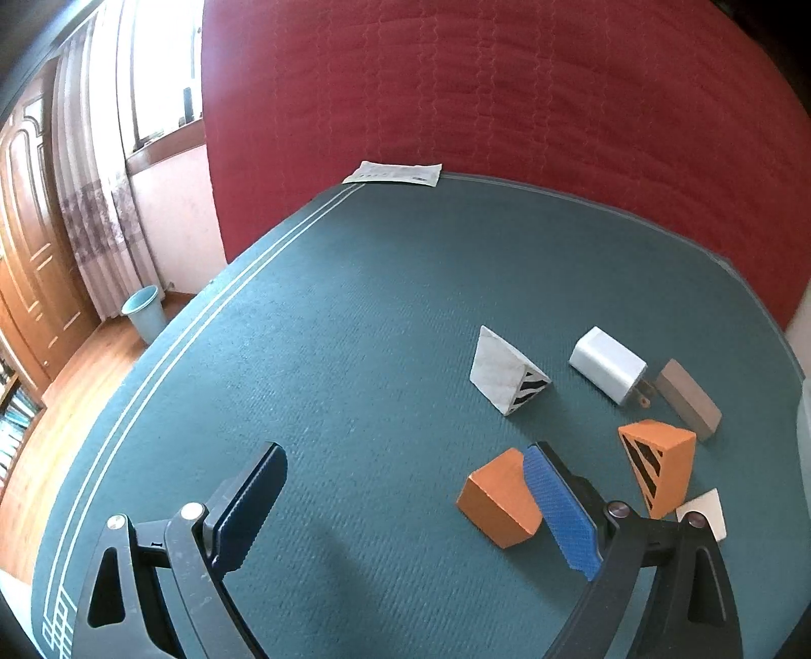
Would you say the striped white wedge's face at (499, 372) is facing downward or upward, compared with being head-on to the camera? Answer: Downward.
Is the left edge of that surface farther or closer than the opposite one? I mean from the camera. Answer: Farther.
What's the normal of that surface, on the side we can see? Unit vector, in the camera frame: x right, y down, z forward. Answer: x=-0.86, y=0.33, z=-0.39
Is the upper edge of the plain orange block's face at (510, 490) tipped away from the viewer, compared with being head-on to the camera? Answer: Yes.
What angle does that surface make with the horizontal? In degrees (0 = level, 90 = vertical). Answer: 12°.
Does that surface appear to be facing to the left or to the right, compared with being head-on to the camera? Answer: To the right.
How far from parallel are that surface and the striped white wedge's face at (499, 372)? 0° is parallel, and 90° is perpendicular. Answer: 79°.
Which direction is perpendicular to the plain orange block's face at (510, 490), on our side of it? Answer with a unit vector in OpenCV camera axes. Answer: x=0.15, y=-0.81, z=-0.56
